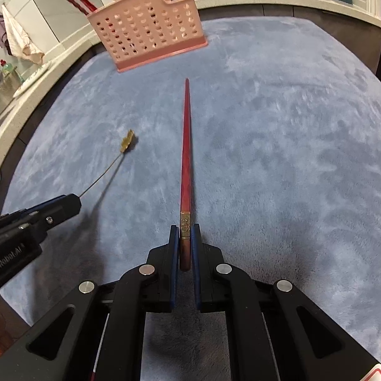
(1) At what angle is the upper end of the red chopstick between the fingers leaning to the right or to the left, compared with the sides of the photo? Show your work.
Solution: Ends: upper (x=187, y=78); lower (x=185, y=271)
Result: 1° right
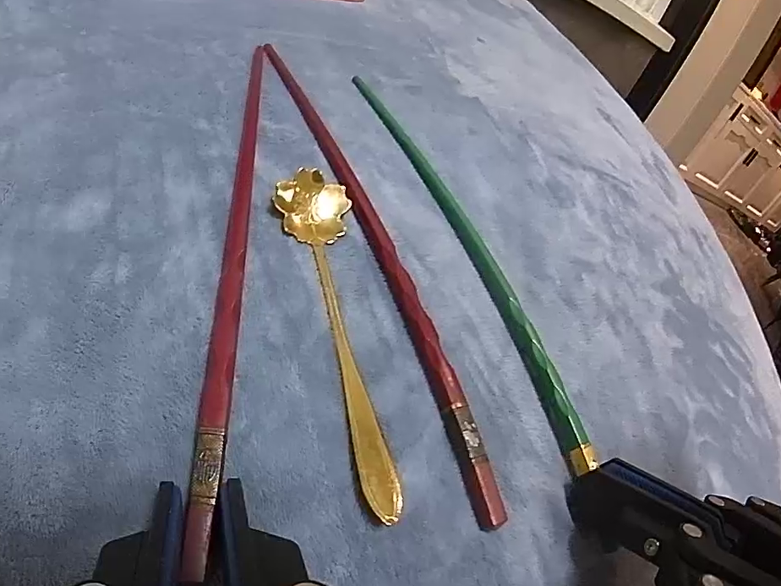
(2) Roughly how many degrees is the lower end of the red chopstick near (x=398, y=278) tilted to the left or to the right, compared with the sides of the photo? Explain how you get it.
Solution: Ends: lower (x=495, y=527); upper (x=265, y=44)
Result: 25° right
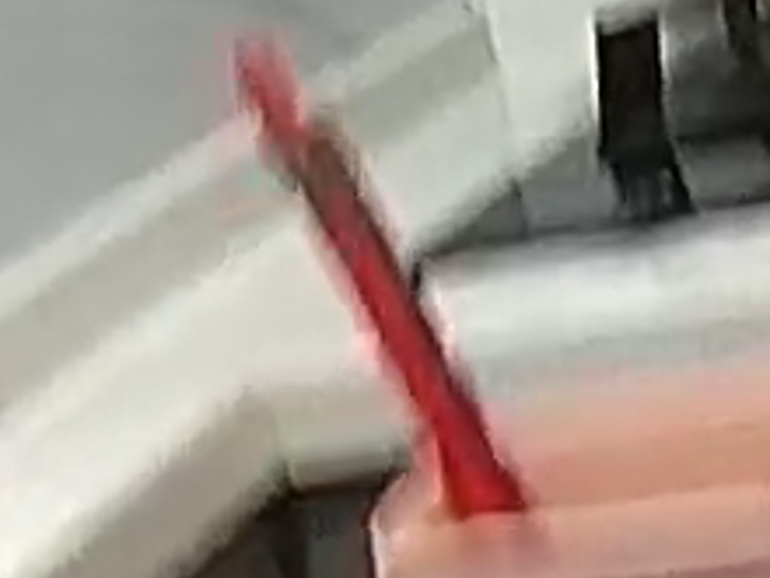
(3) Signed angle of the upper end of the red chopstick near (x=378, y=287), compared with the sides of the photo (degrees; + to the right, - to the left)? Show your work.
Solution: Ends: upper (x=256, y=45); lower (x=503, y=530)
Result: -27
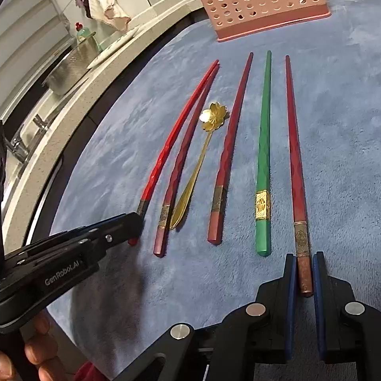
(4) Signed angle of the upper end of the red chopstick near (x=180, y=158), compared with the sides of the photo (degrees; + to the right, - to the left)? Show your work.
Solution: Ends: upper (x=218, y=64); lower (x=158, y=256)
Result: 17
